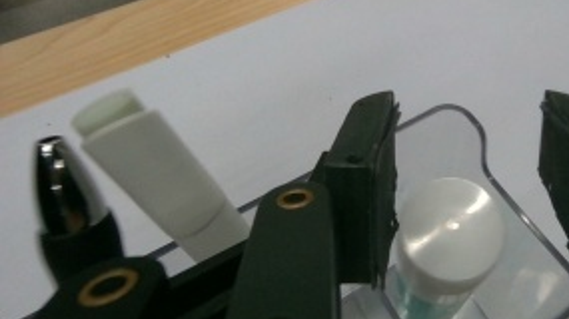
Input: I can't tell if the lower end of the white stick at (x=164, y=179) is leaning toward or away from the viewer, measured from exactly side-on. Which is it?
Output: away from the viewer
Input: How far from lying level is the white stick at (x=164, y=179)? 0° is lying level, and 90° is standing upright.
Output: 67 degrees
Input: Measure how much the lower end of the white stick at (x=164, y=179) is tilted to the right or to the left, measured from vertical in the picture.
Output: to the right by 39 degrees
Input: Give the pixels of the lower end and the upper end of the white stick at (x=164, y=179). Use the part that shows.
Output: (x=225, y=253) and (x=98, y=99)
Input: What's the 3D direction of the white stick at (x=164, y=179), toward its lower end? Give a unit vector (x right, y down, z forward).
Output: (0.41, 0.72, 0.56)
